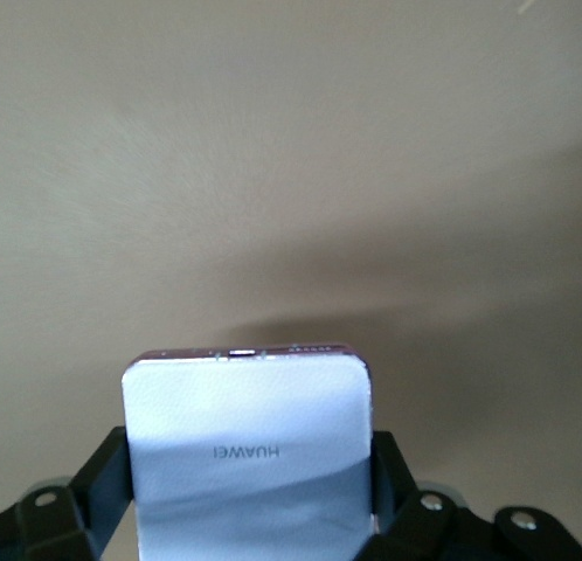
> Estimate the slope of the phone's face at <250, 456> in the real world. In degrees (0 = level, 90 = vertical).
5 degrees
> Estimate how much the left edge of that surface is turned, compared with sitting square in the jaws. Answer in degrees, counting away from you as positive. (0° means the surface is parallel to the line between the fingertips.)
1
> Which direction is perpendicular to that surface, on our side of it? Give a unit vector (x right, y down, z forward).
[0.00, 0.05, -1.00]
